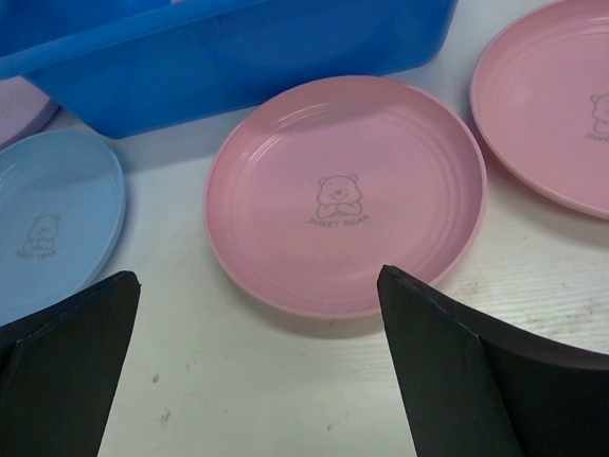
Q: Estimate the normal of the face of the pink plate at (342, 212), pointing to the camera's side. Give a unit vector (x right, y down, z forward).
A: x=-0.18, y=-0.43, z=-0.88
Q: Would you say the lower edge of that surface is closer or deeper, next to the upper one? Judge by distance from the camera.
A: closer
